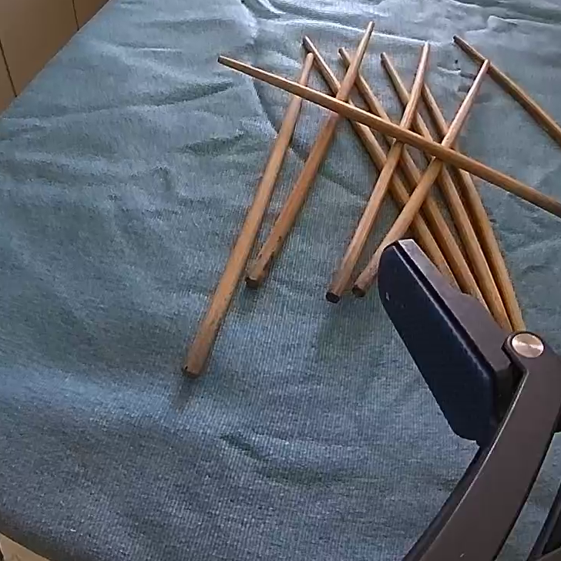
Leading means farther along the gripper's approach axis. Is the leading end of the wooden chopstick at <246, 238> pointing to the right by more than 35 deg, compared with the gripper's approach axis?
No.

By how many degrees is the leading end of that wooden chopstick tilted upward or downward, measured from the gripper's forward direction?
24 deg upward.

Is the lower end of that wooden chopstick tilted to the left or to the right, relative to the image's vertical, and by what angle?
22 deg to the left.

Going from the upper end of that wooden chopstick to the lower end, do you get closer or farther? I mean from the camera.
Closer.

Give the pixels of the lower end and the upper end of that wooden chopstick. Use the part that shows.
<188, 375> and <298, 97>

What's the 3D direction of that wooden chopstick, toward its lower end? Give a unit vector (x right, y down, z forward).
(-0.25, 0.81, -0.53)

